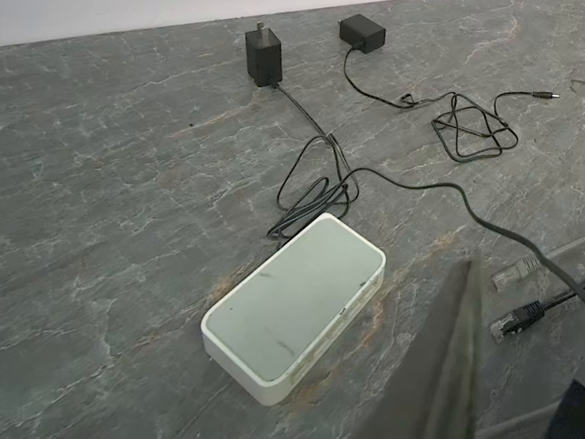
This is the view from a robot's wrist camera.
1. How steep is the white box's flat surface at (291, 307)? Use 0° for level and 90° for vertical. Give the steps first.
Normal (right, down, forward): [-0.06, -0.63, -0.78]
Up: [-0.07, -0.64, -0.77]
Result: 1°
